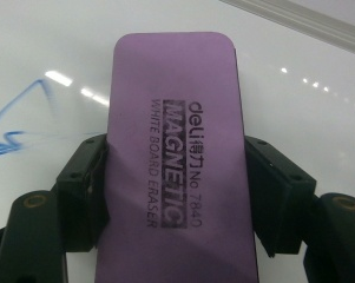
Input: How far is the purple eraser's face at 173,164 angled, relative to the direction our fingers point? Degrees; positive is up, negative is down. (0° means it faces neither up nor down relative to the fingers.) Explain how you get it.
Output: Normal (right, down, forward): [0.04, -0.27, -0.96]
Fingers: [-0.12, -0.31, 0.94]
Result: 34
